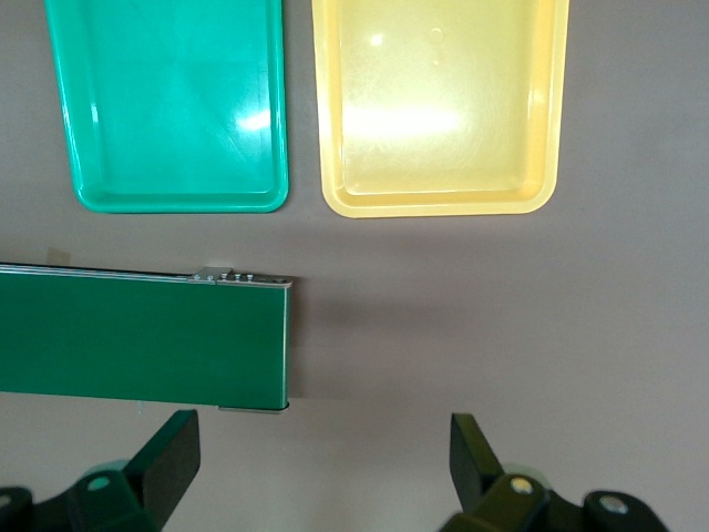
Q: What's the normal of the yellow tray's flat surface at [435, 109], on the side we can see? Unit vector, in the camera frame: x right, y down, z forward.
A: x=-0.03, y=0.23, z=-0.97
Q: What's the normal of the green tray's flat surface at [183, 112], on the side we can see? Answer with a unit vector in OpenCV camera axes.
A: x=-0.03, y=0.23, z=-0.97
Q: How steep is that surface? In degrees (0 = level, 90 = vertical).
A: 0°
